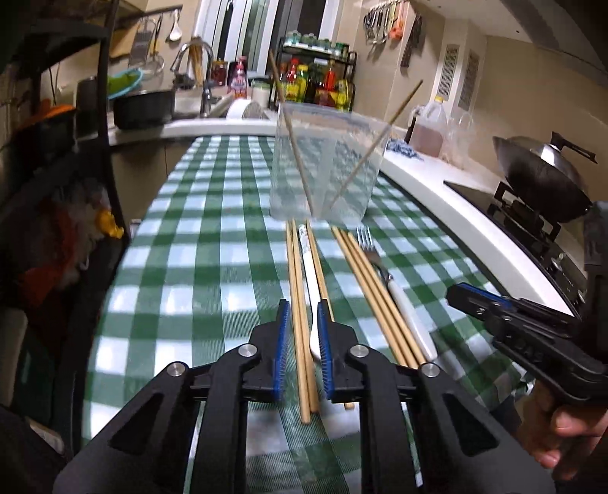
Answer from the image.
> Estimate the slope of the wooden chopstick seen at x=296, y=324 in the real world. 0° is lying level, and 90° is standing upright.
0°
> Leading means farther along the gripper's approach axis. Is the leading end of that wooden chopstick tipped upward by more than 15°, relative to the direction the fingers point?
yes
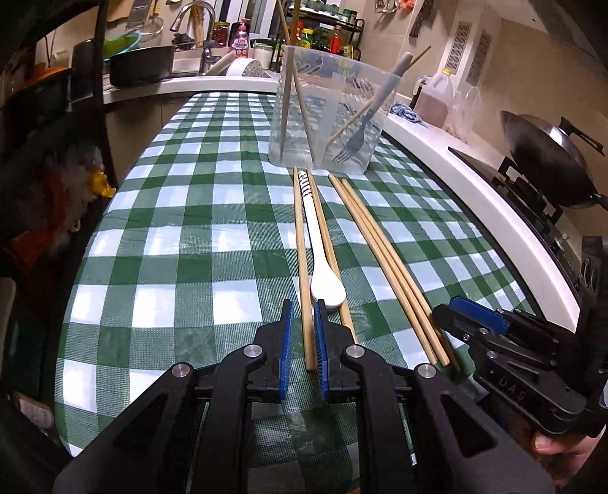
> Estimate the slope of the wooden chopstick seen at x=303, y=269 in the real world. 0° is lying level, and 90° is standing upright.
1°
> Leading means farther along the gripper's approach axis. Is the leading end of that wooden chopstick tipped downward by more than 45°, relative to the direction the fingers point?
no
